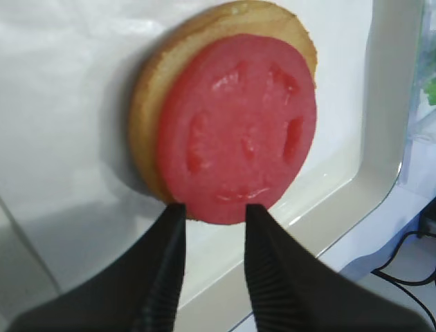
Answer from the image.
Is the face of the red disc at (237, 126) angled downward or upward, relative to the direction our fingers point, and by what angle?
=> down by 4 deg
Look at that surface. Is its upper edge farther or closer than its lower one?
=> closer
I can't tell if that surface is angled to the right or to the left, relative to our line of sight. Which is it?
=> right
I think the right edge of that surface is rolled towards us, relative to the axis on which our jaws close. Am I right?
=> no
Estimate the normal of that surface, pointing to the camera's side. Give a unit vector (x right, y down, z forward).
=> x=0.57, y=0.38, z=-0.72
